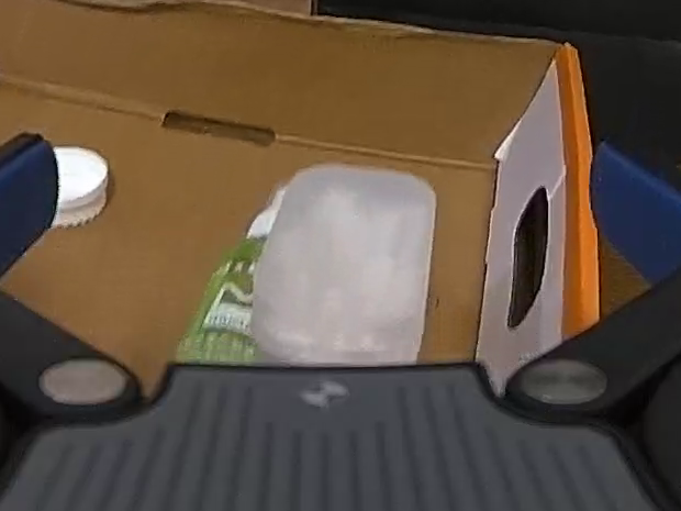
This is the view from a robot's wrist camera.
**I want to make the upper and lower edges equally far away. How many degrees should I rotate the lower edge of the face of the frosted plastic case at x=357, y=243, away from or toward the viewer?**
turn it 46 degrees away from the viewer

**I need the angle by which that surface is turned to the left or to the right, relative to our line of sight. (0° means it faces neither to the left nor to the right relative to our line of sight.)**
0 degrees

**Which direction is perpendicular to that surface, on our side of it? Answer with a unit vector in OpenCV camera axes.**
x=-0.01, y=-0.71, z=-0.70

